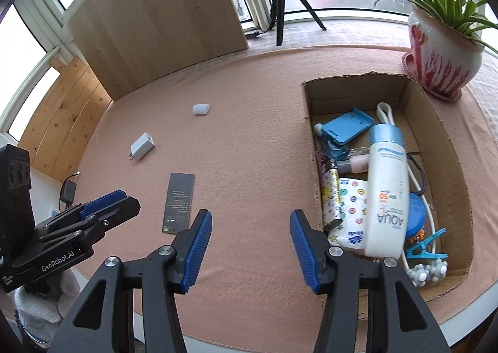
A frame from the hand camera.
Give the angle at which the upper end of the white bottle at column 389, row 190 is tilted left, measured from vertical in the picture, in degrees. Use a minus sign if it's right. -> 0
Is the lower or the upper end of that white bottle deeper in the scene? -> Upper.
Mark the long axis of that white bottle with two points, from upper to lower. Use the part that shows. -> column 383, row 123 and column 384, row 258
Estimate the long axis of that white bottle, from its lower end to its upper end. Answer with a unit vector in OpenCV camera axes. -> (0.30, -0.88, 0.38)
